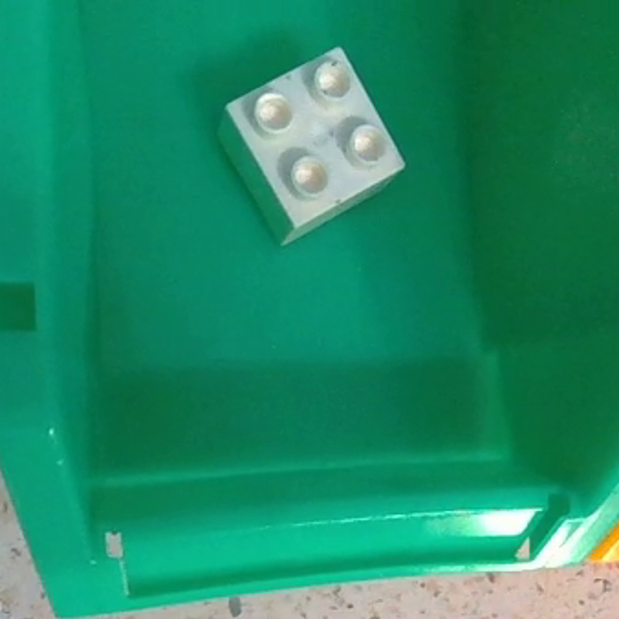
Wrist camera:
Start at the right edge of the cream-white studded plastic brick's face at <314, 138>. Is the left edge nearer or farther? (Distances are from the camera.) nearer
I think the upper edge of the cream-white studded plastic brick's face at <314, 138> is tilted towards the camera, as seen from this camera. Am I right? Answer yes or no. no
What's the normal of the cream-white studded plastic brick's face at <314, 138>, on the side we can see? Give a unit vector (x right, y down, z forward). (0.19, -0.11, -0.98)
